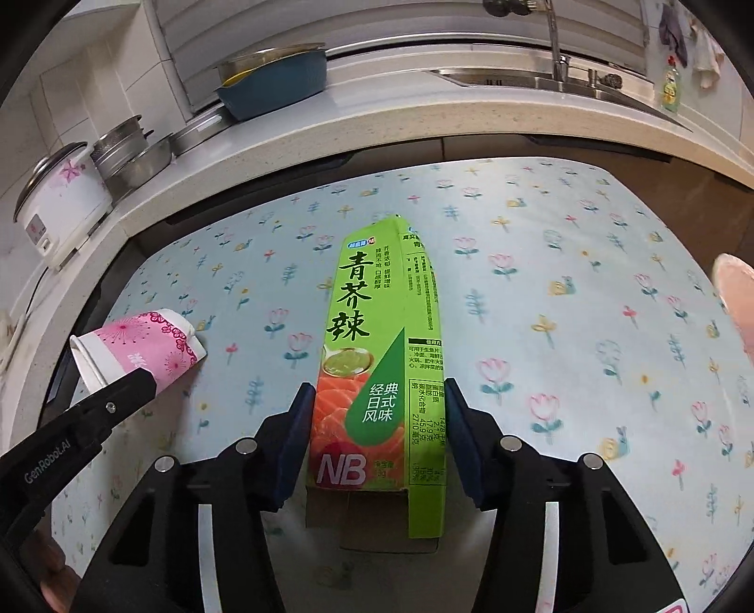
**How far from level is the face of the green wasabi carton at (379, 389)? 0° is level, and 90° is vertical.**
4 deg

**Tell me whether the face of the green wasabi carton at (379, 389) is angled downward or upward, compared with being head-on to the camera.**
Up

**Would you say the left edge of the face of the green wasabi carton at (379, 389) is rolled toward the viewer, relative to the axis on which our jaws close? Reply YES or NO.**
NO

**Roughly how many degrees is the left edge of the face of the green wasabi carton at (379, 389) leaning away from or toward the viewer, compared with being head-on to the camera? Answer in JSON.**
{"direction": "away", "degrees": 9}

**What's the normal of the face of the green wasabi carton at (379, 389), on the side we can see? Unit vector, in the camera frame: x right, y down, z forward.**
[-0.15, -0.67, -0.73]

